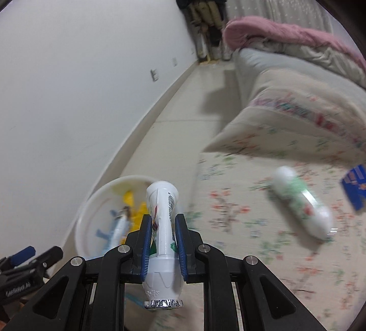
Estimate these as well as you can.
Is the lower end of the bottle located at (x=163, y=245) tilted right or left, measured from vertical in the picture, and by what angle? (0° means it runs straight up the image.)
2 degrees right

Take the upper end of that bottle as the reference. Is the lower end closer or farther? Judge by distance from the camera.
Closer

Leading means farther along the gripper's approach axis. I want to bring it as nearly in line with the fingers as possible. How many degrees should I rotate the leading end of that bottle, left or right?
Turn it 2 degrees right

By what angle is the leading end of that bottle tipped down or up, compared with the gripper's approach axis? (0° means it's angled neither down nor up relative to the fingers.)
23 degrees up

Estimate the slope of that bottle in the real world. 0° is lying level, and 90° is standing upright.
13 degrees

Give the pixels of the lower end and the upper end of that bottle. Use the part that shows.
(x=165, y=308) and (x=161, y=181)

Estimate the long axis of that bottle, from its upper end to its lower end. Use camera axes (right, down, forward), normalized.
x=0.13, y=0.54, z=-0.83

